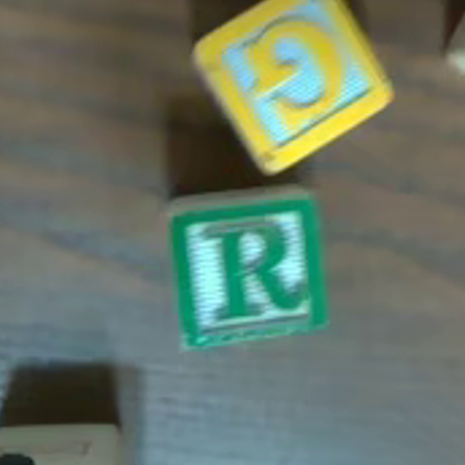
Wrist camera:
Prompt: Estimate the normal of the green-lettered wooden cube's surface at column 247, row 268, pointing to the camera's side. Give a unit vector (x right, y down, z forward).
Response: [0.06, 0.17, -0.98]

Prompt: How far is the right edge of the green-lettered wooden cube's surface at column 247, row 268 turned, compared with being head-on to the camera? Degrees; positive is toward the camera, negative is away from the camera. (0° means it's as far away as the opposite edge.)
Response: -5

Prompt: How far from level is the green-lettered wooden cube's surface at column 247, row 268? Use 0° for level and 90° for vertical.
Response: 3 degrees

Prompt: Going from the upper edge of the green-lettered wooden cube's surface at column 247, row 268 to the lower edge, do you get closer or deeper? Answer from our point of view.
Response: deeper

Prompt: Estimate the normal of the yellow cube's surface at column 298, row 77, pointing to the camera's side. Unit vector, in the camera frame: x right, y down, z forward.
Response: [0.05, 0.12, -0.99]

